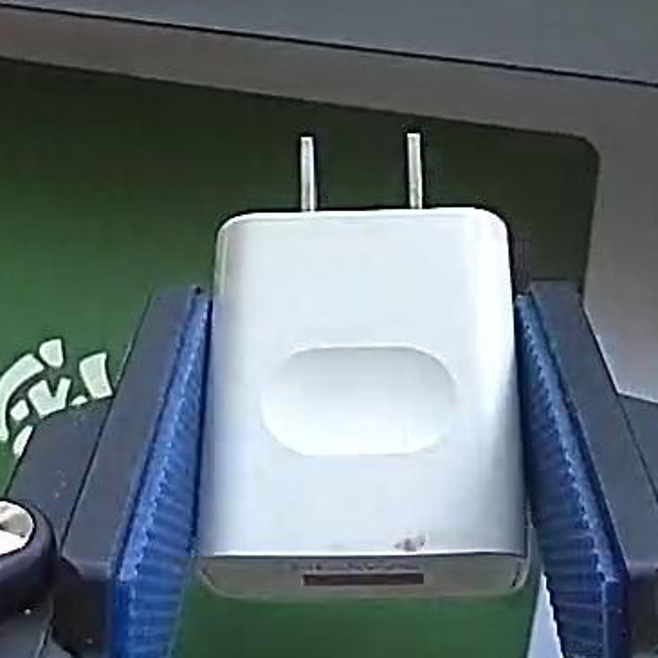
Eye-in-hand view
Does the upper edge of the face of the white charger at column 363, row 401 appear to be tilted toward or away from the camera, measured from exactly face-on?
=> Away
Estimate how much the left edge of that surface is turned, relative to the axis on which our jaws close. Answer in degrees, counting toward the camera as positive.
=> -4
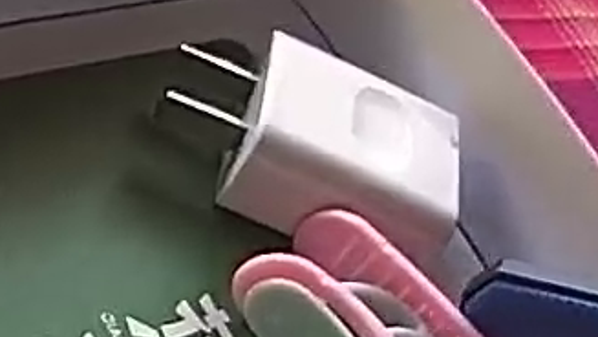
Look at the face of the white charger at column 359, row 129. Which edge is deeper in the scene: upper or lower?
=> Upper
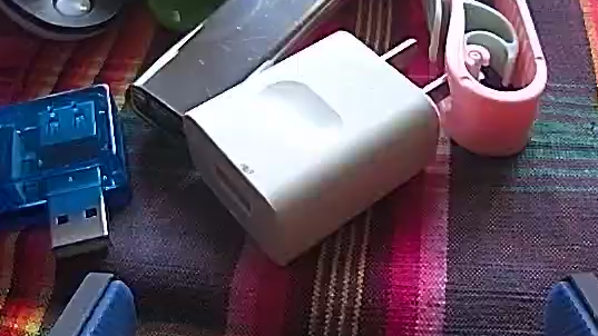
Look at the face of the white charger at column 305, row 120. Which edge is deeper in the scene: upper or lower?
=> Upper
